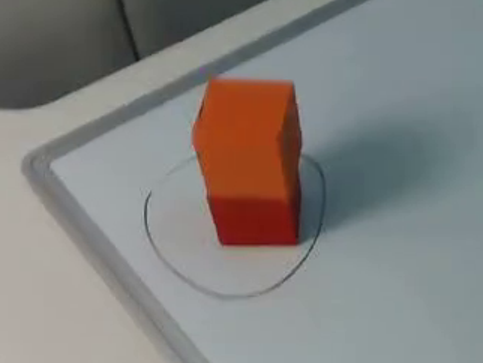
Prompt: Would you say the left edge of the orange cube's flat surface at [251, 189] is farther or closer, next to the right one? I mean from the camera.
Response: farther

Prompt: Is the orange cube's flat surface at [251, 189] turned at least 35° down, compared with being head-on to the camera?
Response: yes

